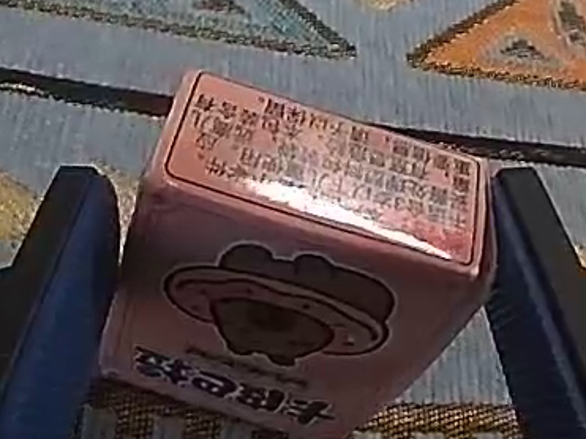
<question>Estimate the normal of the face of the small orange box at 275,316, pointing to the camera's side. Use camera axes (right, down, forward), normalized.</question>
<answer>x=-0.18, y=0.77, z=-0.62</answer>
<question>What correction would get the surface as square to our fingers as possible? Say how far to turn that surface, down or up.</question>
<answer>turn it 20° up</answer>
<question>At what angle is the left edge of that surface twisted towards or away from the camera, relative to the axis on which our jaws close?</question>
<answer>11° away</answer>
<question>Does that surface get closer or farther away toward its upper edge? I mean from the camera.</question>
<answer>closer</answer>
